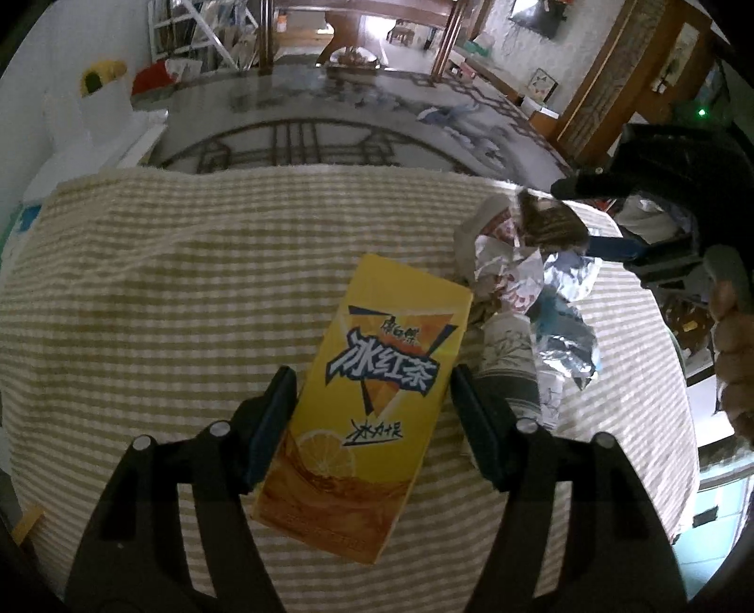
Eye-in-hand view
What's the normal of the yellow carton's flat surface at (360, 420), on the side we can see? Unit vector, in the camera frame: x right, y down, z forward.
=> [0.10, -0.41, -0.91]
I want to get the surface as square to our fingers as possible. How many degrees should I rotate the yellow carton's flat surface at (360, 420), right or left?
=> Turn it 6 deg left.
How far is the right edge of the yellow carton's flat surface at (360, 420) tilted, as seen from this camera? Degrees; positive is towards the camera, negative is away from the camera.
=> -3
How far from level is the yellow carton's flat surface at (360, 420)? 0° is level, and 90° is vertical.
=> 6 deg.
